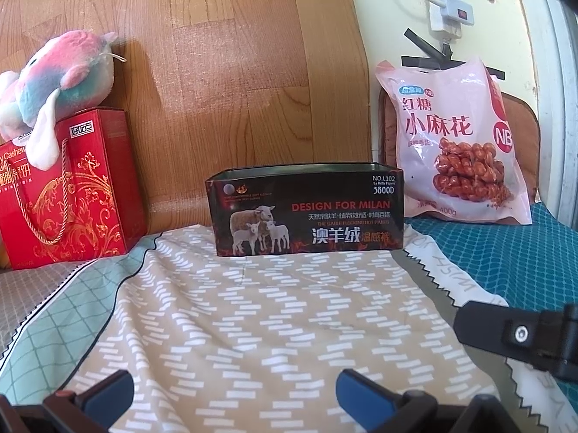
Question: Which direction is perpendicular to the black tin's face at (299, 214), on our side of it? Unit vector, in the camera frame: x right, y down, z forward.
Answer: [0.02, 0.23, -0.97]

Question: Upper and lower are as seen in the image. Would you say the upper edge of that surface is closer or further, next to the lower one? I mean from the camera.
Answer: closer

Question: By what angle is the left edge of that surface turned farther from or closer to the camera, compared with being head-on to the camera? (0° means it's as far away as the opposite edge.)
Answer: closer by 3 degrees

